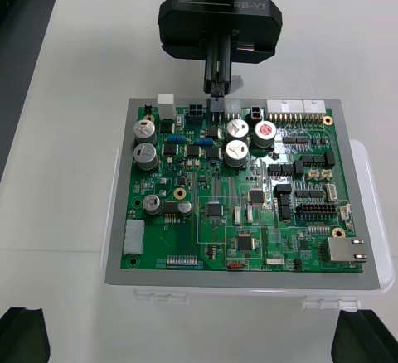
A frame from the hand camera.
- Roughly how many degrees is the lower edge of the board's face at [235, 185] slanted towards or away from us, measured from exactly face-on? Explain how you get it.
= Normal (right, down, forward): x=-0.02, y=-0.37, z=-0.93
Result: 21 deg towards
